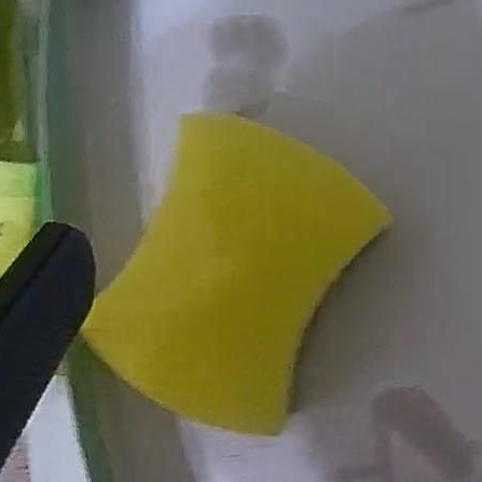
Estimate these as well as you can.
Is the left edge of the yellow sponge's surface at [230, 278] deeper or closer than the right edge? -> Deeper.
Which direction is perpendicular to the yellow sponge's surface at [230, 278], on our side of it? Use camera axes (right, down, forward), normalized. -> x=-0.18, y=-0.03, z=-0.98
